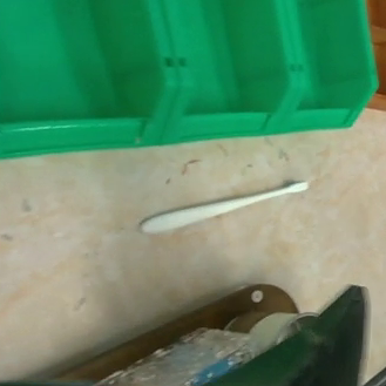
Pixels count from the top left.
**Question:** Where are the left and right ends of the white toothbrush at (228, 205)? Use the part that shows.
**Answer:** (140, 228) and (308, 184)

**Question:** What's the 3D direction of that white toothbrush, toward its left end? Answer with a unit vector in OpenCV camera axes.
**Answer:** (-0.83, 0.22, -0.51)

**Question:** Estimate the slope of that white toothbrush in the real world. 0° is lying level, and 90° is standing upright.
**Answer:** 0 degrees.

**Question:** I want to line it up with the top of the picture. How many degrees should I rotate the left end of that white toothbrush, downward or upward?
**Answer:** Turn it 15 degrees up.

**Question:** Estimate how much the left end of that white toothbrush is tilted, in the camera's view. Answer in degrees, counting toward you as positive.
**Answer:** 35

